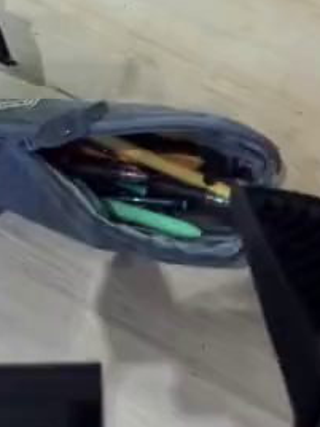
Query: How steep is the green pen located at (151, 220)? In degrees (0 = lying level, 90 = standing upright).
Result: 5°
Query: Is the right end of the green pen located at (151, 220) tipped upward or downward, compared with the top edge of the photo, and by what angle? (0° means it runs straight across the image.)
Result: 17° down
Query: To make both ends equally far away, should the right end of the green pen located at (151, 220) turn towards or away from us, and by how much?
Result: turn it 12° away from us
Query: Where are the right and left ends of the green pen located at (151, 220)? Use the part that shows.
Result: (201, 235) and (102, 205)
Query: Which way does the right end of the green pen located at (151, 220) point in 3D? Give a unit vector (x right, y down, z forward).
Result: [0.94, 0.28, -0.19]
